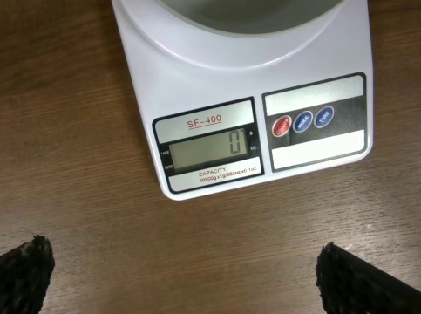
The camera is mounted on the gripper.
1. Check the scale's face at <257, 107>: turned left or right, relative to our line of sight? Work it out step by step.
Normal (right, down, forward): [0.10, 0.32, -0.94]
Result: right
